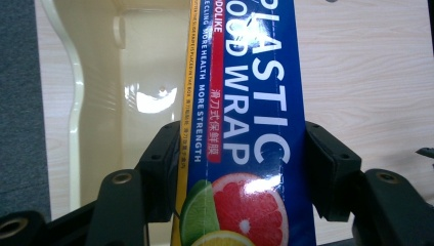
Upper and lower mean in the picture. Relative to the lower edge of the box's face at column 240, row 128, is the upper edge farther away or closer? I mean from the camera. Farther away.
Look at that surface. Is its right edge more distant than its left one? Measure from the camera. Yes.
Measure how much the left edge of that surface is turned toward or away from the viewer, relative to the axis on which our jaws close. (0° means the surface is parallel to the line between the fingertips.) 7° toward.
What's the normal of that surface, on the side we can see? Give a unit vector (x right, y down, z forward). (0.12, -0.32, -0.94)
